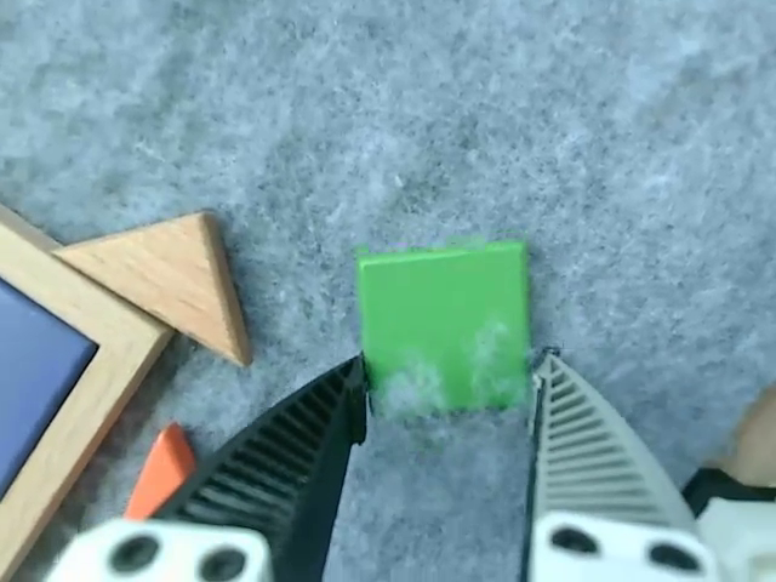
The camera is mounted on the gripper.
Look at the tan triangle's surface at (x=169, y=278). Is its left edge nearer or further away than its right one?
Further away

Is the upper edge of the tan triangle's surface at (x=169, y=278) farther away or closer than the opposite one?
Closer

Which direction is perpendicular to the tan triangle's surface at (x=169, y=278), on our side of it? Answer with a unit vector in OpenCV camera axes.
x=-0.08, y=0.20, z=-0.98

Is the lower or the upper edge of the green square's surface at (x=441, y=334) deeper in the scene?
The lower edge

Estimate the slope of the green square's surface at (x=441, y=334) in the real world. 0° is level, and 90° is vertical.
1 degree

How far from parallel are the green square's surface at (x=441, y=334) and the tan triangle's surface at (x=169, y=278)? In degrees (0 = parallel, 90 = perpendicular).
2 degrees

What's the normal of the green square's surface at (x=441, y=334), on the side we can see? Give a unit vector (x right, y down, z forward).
x=-0.04, y=0.19, z=-0.98

